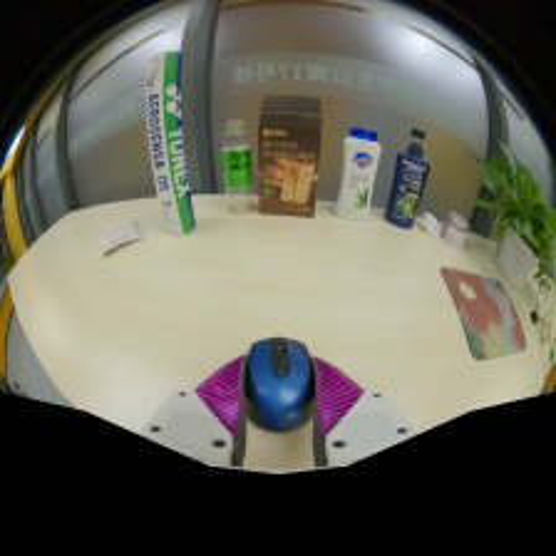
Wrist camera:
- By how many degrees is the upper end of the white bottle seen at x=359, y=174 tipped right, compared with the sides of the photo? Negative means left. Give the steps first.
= Ends: upper x=365, y=130; lower x=350, y=219
Result: 10
